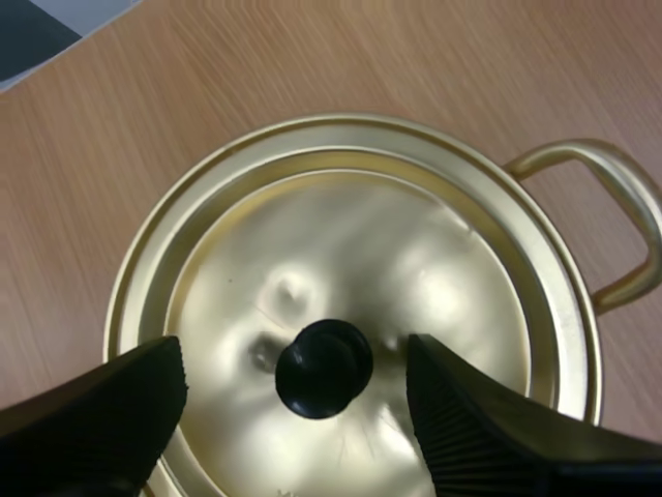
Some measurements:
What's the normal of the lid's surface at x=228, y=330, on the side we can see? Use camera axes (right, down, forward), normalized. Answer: (-0.19, -0.05, -0.98)
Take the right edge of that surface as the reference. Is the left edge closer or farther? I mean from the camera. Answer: farther
